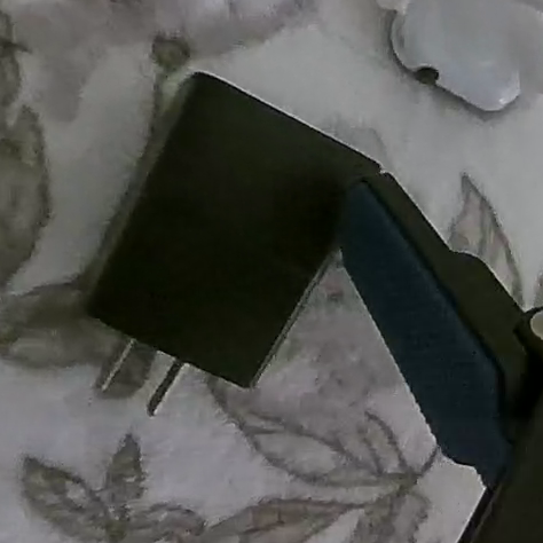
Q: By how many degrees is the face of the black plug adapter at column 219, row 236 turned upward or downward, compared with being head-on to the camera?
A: 9° down.
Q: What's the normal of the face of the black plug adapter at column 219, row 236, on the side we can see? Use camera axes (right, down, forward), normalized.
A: [0.20, 0.21, -0.96]
